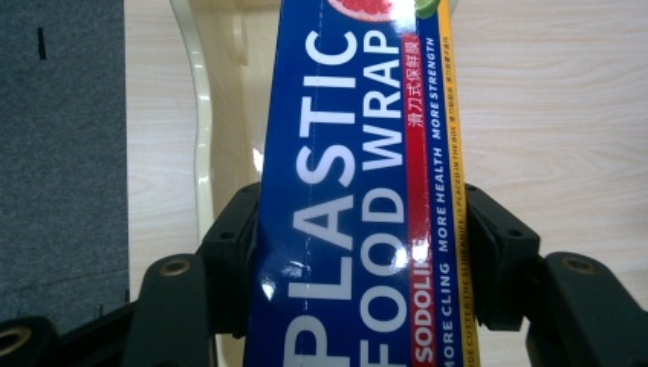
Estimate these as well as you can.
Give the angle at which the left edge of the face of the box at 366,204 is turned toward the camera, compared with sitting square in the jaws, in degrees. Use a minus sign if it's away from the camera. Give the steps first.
Normal (right, down, forward): x=0.03, y=-0.30, z=-0.95
Line between the fingertips: x=1.00, y=0.00, z=0.00
Result: 2
